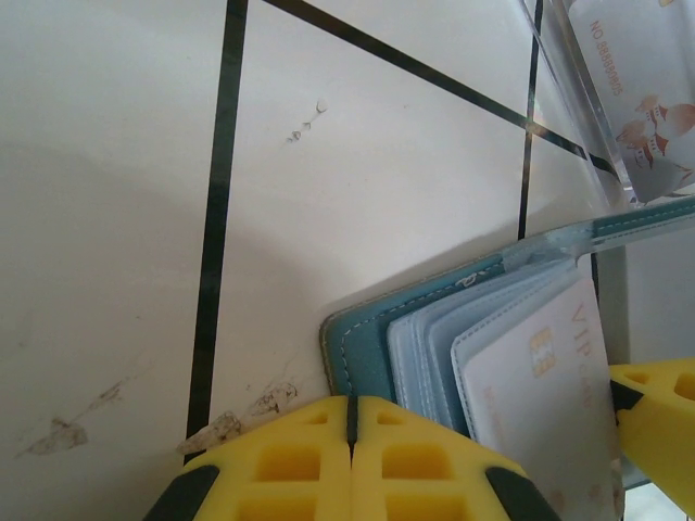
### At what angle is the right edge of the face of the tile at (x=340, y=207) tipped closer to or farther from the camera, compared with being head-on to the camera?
36 deg farther

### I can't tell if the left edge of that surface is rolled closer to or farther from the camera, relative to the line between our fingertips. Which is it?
Closer

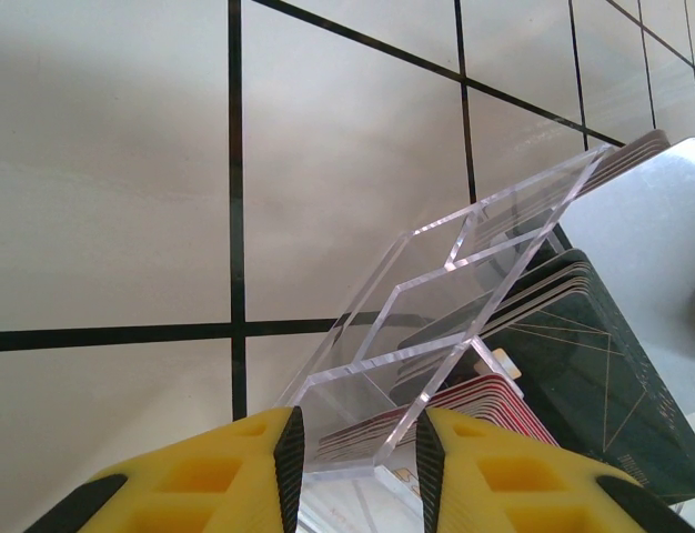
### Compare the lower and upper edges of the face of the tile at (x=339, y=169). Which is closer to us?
Lower

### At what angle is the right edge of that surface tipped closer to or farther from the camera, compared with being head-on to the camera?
35 deg farther

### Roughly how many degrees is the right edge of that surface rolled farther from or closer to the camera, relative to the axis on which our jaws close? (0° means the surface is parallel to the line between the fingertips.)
35 deg farther

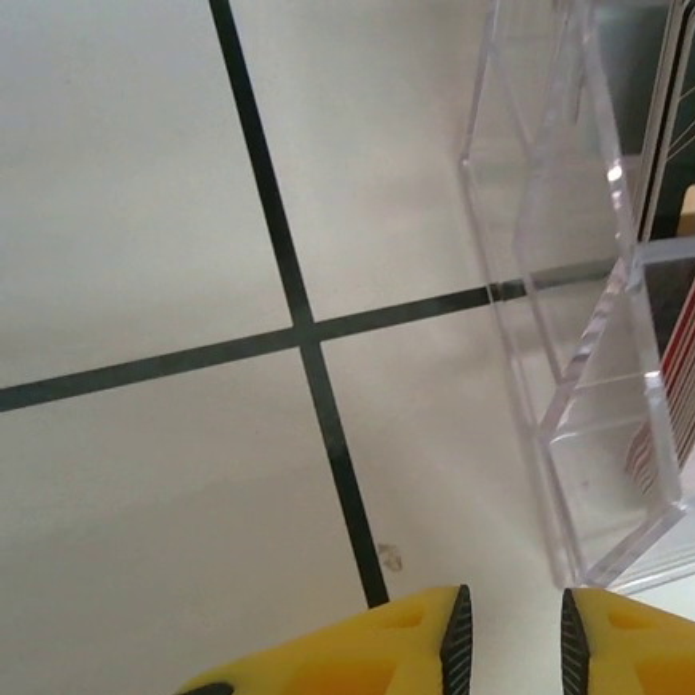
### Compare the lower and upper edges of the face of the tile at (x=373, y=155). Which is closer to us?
Lower

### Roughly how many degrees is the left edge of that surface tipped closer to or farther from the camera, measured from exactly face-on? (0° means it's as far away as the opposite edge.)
5 deg closer

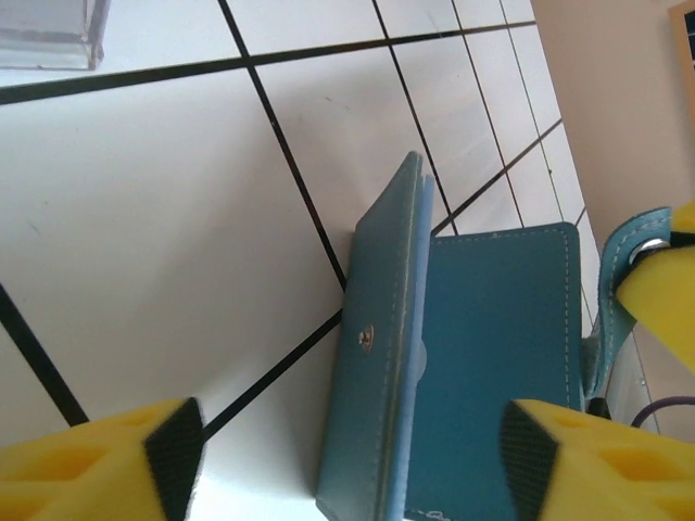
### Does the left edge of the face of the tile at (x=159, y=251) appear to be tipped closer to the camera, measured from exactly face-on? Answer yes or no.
Yes

